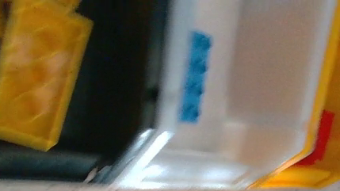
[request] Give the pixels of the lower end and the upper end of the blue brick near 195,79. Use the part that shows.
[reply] 188,122 and 202,33
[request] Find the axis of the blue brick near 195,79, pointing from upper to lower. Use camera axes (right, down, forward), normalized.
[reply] (-0.14, 0.98, -0.14)
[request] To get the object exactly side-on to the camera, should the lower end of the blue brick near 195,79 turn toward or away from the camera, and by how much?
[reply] turn it 12 degrees away from the camera
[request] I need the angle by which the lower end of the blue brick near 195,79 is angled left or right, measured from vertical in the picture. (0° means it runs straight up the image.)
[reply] 9 degrees left
